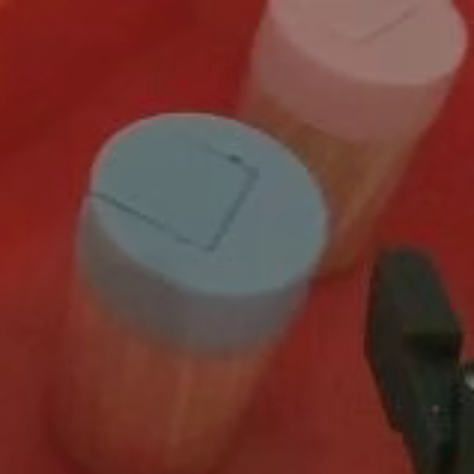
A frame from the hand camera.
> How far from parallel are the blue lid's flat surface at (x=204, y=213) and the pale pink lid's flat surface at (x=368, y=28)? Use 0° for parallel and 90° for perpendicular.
2°
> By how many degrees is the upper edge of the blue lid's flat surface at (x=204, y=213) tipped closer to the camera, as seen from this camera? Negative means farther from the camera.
-38
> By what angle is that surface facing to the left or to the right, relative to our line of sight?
to the right by 16°
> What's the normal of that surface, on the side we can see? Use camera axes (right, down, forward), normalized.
(0.25, -0.59, -0.77)
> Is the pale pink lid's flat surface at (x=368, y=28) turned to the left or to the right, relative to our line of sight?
to the right
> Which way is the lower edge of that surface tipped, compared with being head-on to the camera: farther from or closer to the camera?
closer to the camera
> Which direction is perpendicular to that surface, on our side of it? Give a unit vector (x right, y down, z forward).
(0.22, -0.57, -0.79)
